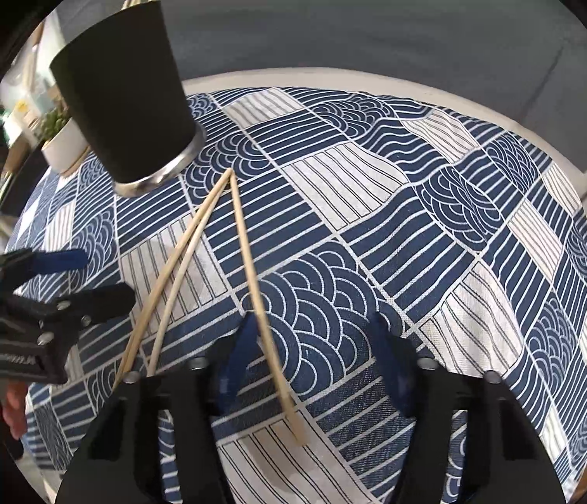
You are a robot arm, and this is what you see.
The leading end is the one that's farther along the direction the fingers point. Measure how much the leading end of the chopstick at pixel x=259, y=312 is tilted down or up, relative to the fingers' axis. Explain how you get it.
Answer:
Ends: upper x=232, y=173; lower x=302, y=445
Axis, lower to upper (right, down, forward): [-0.27, -0.85, 0.46]
Fingers: [0.06, -0.23, 0.97]
Result: 49° up
